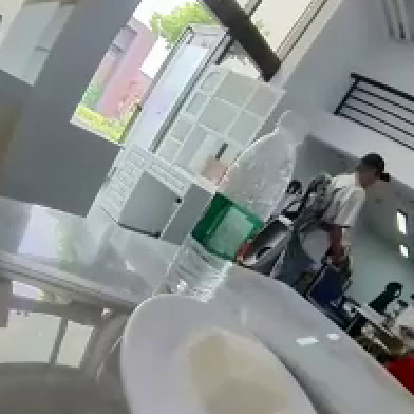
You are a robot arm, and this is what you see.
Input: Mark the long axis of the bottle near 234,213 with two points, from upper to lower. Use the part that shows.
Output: 300,119 and 174,301
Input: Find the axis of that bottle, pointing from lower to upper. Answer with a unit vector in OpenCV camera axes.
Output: (0.56, -0.83, 0.02)
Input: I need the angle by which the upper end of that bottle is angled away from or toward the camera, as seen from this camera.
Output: Away from the camera by 3 deg
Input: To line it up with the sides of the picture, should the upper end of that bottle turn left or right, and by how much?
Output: Turn it left by 35 deg
